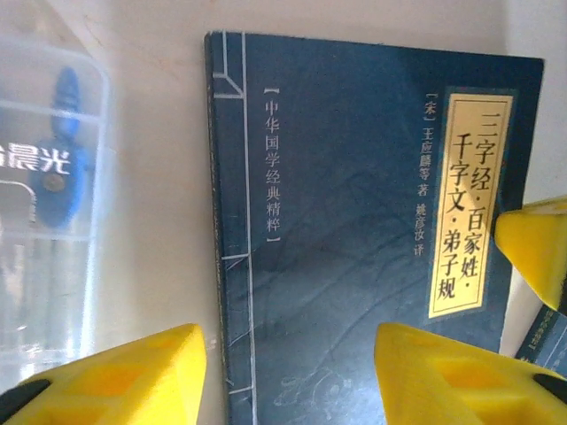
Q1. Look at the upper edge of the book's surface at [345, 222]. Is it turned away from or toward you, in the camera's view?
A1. Toward me.

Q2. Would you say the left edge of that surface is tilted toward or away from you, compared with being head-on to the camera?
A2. Toward me.

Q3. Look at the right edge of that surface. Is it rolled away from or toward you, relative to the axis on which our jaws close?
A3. Away from me.

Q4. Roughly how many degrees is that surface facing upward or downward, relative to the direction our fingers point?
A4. 12 degrees upward.

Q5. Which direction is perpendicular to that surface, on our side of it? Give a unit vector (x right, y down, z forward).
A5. x=0.33, y=0.23, z=-0.92

